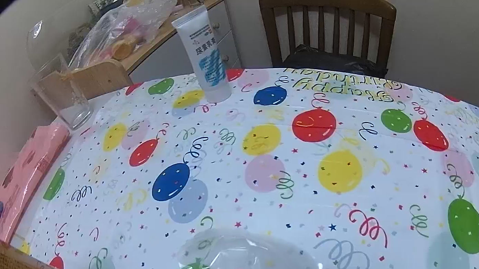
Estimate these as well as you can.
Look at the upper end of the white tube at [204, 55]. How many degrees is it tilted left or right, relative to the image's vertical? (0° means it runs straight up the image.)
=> 20° left
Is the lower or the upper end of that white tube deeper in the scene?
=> The lower end
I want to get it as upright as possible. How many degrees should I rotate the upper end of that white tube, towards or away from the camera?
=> Turn it 4° towards the camera
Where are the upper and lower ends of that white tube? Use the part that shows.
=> [187, 10] and [221, 101]
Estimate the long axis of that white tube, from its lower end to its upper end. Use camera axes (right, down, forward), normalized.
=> x=-0.26, y=-0.76, z=-0.59
